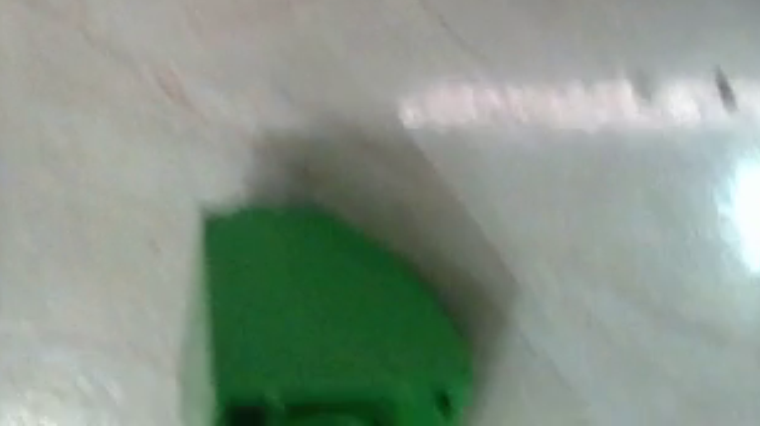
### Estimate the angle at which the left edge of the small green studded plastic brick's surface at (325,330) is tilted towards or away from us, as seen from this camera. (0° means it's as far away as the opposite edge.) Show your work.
Normal (right, down, forward): x=0.20, y=-0.69, z=-0.69
Result: 13 degrees towards

